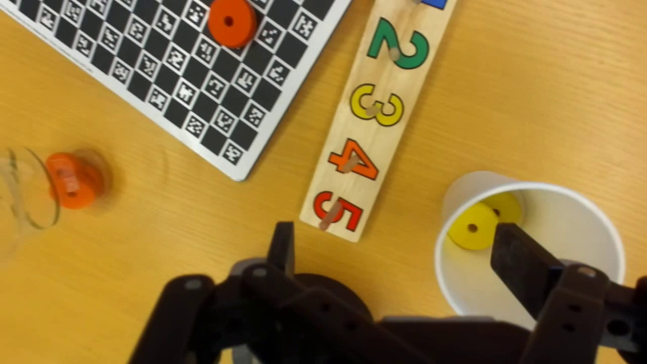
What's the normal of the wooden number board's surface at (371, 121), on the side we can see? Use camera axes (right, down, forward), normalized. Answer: x=-0.20, y=0.23, z=-0.95
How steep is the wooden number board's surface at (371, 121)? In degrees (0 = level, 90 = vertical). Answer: 0°
